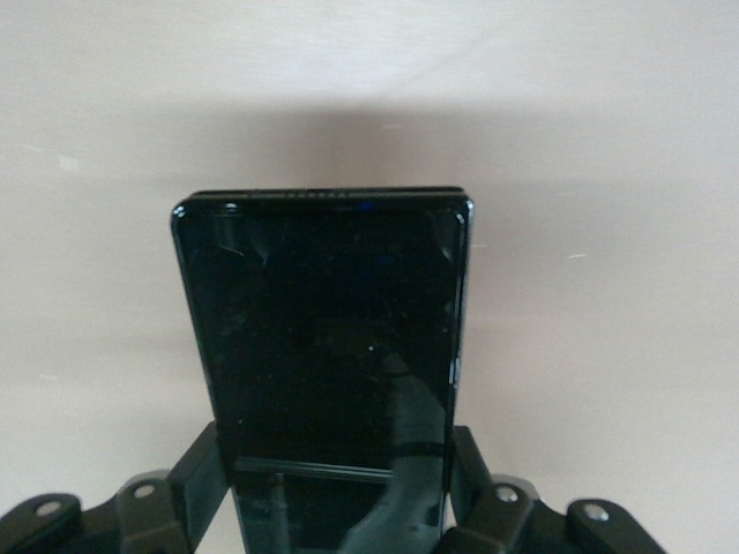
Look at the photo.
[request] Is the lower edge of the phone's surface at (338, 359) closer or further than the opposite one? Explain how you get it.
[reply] Normal (right, down, forward): x=-0.05, y=0.39, z=-0.92
Result: Further
